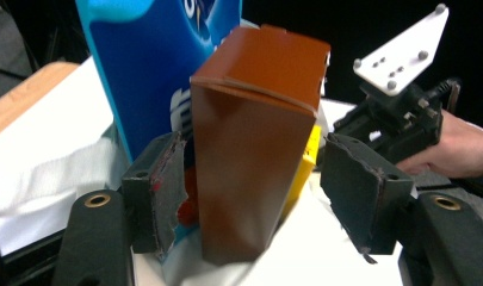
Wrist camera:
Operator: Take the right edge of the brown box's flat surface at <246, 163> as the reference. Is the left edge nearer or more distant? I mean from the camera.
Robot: More distant
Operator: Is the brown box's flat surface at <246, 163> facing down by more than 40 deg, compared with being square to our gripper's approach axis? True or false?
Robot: False
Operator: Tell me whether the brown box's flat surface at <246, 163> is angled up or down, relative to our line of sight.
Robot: Down
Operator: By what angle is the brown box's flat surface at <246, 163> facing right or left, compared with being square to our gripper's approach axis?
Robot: Left by 19 deg
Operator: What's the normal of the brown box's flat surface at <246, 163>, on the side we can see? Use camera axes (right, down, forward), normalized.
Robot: x=-0.26, y=0.65, z=-0.71
